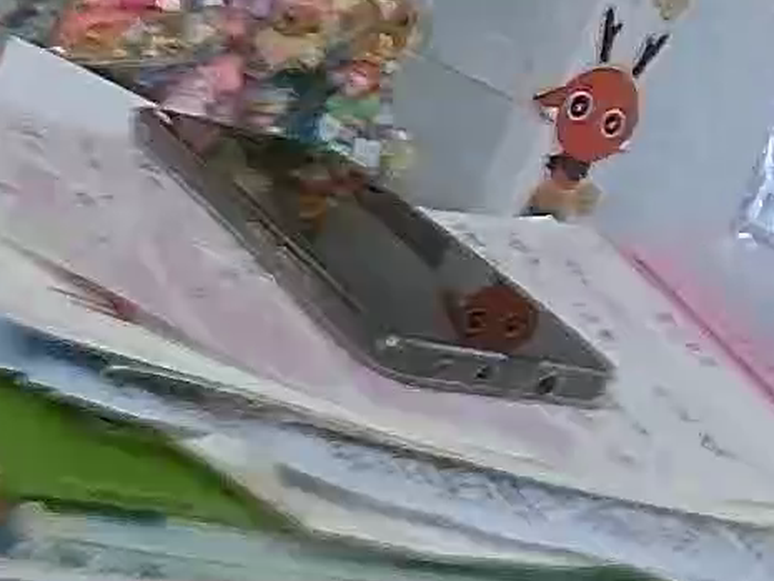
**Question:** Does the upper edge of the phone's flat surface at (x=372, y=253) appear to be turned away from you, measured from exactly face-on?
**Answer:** Yes

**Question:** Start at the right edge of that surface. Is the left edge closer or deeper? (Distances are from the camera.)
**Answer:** Closer

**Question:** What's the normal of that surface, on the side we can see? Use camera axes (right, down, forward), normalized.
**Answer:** x=0.33, y=-0.90, z=-0.28

